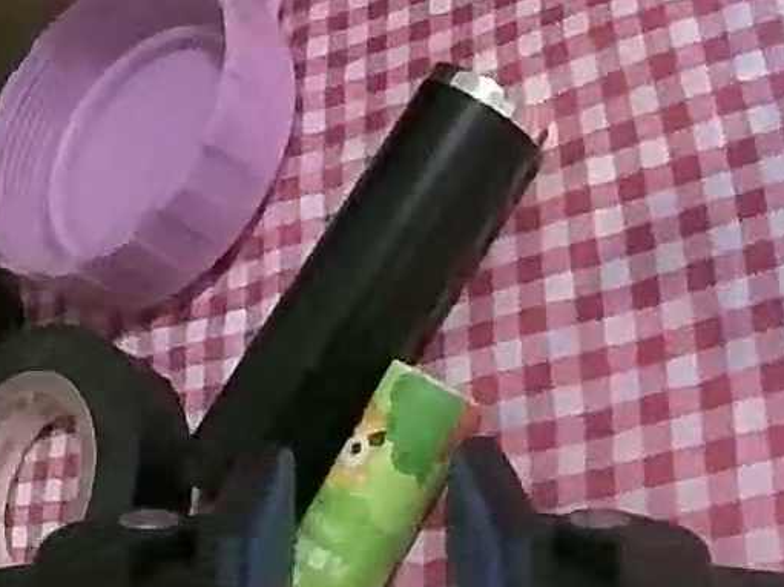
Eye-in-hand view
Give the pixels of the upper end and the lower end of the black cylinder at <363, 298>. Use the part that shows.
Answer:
<516, 98> and <209, 495>
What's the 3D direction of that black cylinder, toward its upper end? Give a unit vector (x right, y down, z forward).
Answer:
[0.61, -0.79, -0.04]
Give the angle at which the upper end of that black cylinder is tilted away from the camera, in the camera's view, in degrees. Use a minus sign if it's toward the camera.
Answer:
-4
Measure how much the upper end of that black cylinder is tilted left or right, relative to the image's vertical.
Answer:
38° right
